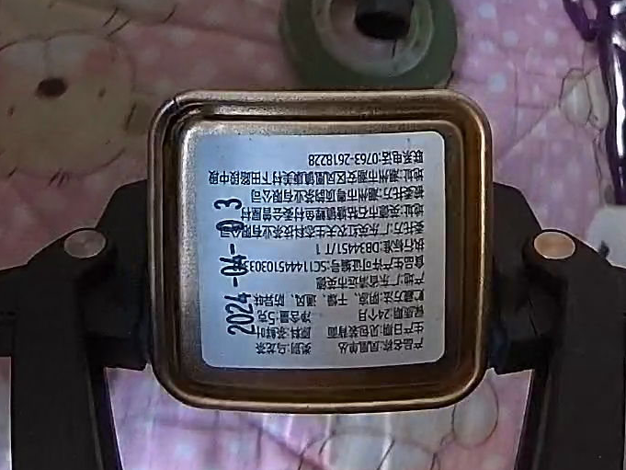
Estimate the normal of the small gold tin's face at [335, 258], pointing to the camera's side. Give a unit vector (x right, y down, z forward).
x=0.06, y=0.19, z=-0.98
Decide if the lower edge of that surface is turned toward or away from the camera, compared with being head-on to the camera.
Away.
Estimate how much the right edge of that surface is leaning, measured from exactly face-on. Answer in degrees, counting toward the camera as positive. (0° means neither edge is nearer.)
-6
